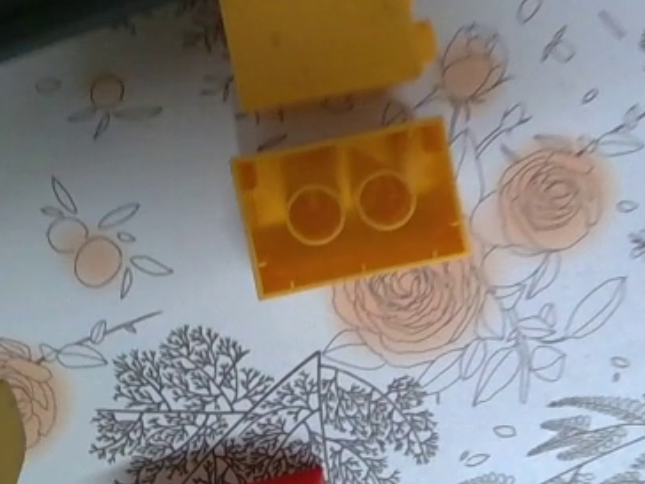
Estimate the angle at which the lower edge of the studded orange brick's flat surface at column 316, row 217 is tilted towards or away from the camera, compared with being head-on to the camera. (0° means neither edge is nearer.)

5° away

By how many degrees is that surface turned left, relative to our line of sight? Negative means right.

-1

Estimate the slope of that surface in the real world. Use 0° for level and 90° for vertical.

1°

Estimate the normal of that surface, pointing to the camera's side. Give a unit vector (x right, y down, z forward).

(0.02, 0.12, -0.99)

